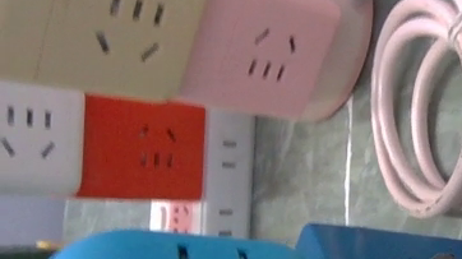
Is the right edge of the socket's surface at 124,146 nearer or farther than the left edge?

Farther.

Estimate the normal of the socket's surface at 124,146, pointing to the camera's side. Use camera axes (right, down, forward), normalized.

x=0.53, y=0.01, z=-0.85

